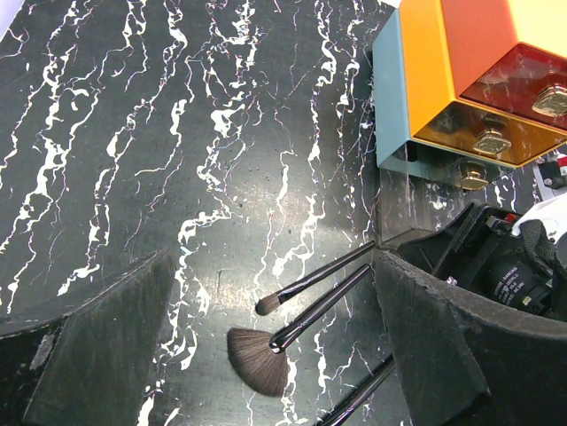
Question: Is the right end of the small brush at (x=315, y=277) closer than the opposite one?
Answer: nope

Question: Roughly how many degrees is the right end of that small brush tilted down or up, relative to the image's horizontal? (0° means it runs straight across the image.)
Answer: 30 degrees up

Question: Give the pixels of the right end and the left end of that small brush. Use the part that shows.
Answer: (x=374, y=242) and (x=256, y=311)

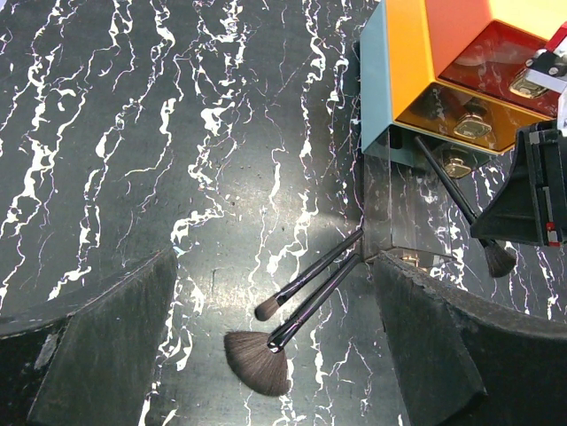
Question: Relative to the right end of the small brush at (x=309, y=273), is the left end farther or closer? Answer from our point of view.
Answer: closer

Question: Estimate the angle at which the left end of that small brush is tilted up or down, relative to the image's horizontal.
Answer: 39 degrees down

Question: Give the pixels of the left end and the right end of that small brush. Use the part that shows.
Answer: (x=256, y=317) and (x=362, y=230)

